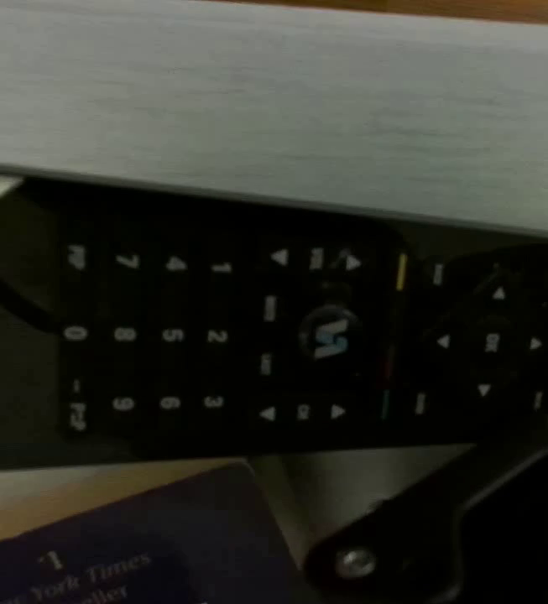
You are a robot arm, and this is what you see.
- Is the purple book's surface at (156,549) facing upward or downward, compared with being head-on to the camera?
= down
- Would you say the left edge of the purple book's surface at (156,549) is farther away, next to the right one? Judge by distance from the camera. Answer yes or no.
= yes
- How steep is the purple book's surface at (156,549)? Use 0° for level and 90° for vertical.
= 2°
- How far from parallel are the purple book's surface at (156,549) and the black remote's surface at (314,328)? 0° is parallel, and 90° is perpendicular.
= 7°
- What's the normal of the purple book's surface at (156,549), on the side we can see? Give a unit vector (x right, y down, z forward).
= [-0.22, 0.18, -0.96]
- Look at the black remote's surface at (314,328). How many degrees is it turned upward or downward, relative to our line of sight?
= down by 14°
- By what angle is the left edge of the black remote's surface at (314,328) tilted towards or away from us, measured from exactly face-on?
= away by 3°
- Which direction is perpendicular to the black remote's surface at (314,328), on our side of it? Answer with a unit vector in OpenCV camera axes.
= [-0.10, 0.21, -0.97]
